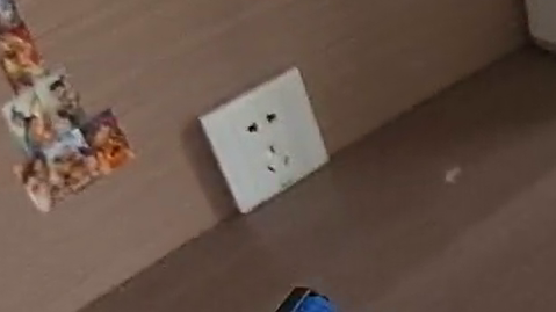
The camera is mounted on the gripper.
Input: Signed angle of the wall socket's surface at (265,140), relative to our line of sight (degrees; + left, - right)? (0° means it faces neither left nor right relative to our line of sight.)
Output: -24
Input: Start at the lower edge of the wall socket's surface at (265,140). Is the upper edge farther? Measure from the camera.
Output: no
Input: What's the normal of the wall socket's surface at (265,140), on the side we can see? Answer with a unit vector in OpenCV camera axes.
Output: x=0.41, y=0.31, z=-0.86
